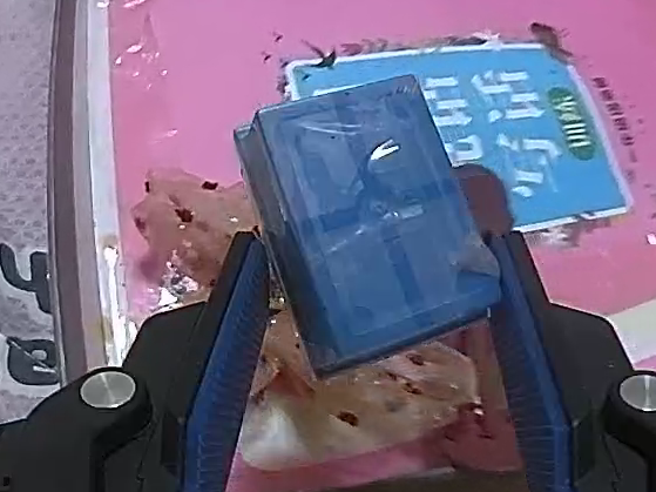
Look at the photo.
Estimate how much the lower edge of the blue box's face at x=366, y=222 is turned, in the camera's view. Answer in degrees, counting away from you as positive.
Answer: -17
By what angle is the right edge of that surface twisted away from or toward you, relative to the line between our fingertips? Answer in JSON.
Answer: {"direction": "away", "degrees": 7}
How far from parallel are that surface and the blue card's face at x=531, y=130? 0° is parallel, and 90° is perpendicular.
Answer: 10 deg
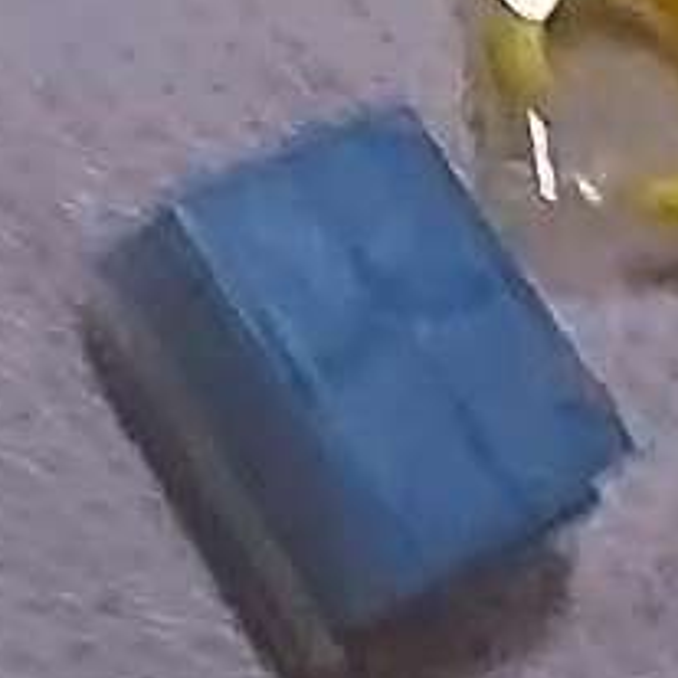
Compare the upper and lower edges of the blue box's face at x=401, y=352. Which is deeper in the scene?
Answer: Upper
